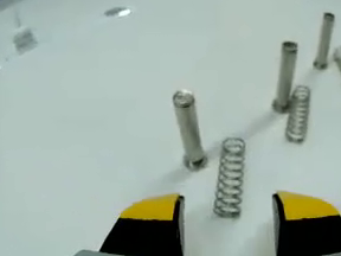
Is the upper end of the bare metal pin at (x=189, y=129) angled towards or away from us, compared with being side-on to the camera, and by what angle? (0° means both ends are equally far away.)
48° towards us

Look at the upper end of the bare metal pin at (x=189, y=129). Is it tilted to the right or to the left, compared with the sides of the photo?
to the left

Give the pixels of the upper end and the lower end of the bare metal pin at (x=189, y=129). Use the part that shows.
(x=182, y=90) and (x=197, y=169)

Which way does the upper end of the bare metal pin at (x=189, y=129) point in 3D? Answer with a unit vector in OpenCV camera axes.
x=-0.17, y=-0.68, z=-0.71

